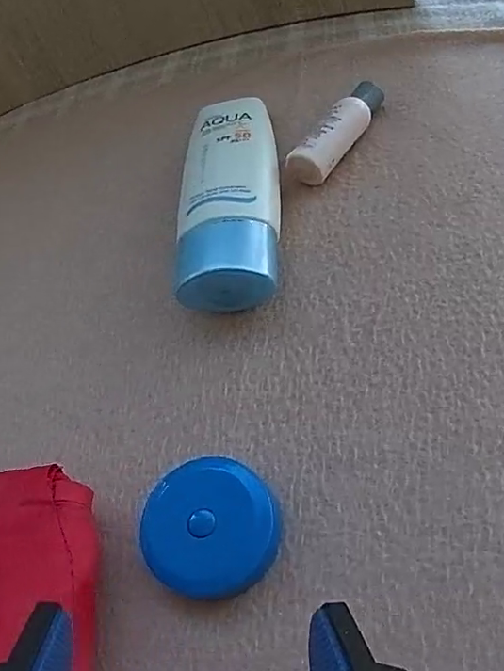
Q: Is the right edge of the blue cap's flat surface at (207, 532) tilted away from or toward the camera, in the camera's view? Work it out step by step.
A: Normal (right, down, forward): [-0.31, -0.52, -0.80]
Result: Toward the camera.
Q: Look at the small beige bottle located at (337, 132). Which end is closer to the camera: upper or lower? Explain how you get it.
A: Ends: lower (296, 179); upper (378, 86)
Axis, upper to lower (right, down, forward): [-0.57, 0.76, -0.32]
Result: The lower end.
